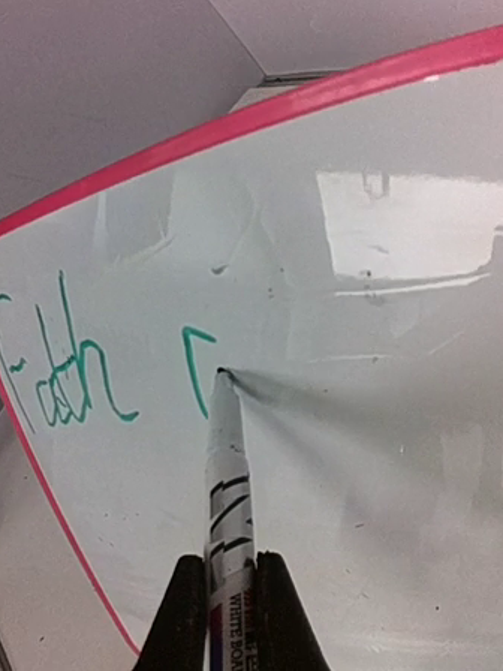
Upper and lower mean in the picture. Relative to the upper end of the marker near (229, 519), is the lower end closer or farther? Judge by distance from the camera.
Closer
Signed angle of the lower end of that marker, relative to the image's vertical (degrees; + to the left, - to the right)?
-2
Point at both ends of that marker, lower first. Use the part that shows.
(234, 670) and (224, 369)
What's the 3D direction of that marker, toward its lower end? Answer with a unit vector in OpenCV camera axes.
[0.06, 0.47, -0.88]
